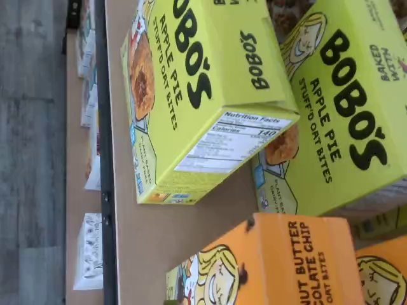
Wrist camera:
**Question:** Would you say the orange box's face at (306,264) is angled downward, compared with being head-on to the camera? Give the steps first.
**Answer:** Normal (right, down, forward): (0.29, -0.44, -0.85)
Result: No

